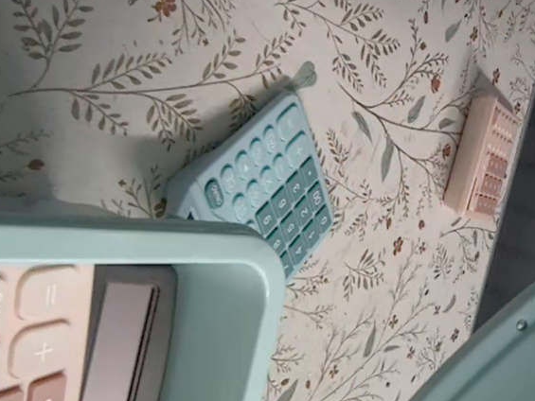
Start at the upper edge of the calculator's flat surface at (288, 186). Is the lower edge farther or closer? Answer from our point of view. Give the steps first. Normal (right, down, forward): [0.74, 0.18, -0.64]
Result: farther
